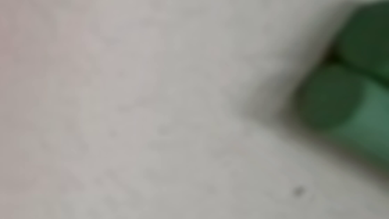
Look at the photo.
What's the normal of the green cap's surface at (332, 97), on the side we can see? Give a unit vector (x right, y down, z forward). [-0.65, -0.25, -0.71]
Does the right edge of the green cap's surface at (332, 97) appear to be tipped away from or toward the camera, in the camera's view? toward
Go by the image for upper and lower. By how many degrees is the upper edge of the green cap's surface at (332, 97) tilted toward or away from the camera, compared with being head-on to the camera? 17 degrees away
